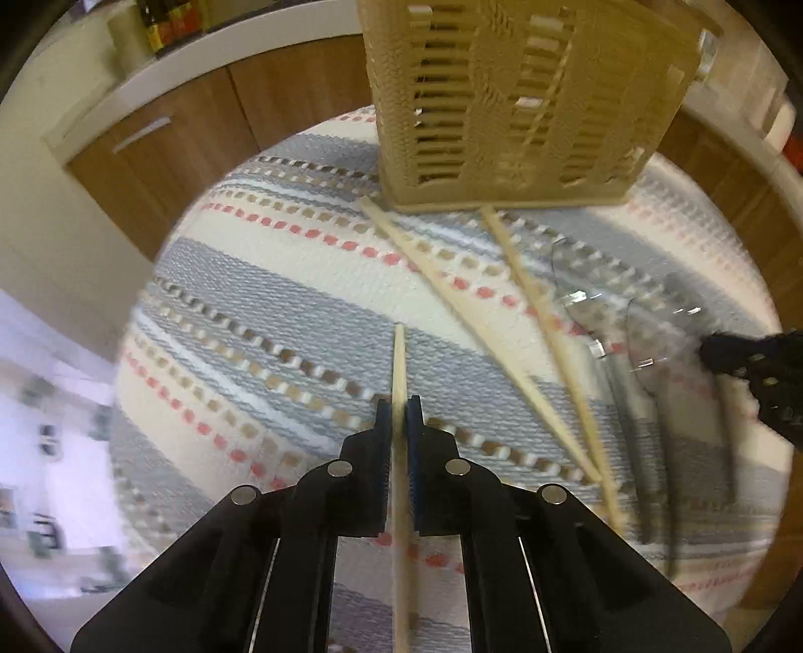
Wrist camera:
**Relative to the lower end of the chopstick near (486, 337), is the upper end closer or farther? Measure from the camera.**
farther

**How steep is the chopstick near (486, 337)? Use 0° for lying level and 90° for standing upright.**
0 degrees

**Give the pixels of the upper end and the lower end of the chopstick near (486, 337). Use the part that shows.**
(359, 199) and (598, 483)

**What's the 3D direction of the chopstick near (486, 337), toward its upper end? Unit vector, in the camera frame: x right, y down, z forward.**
[-0.58, -0.74, 0.34]

